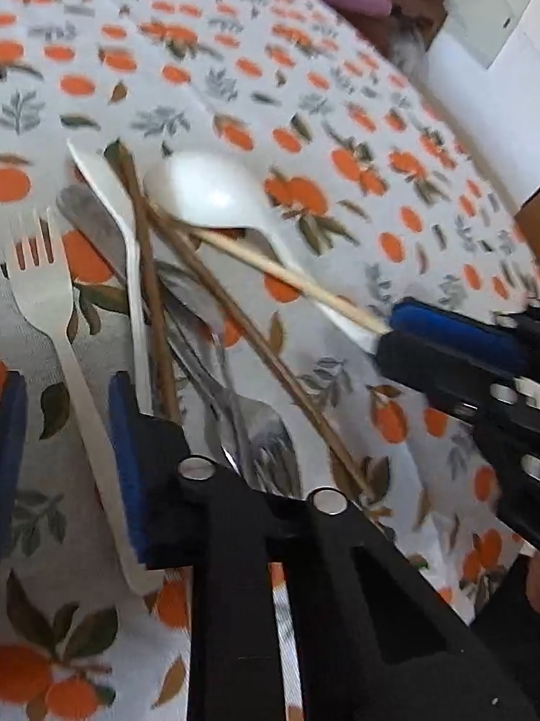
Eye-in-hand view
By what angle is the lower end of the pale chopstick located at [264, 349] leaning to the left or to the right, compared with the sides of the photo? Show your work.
Ends: lower [371, 497]; upper [145, 207]
Result: Right by 38 degrees
